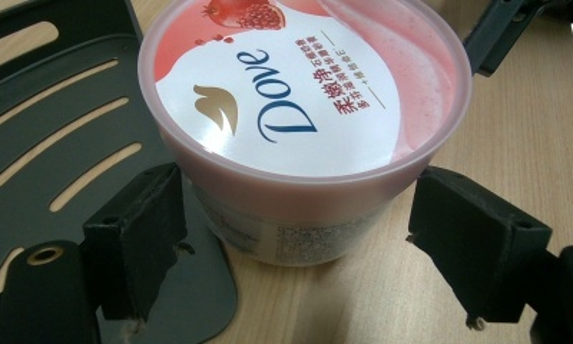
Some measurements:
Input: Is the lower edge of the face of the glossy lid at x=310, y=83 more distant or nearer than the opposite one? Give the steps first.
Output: Normal (right, down, forward): (0.05, -0.49, -0.87)
Result: nearer
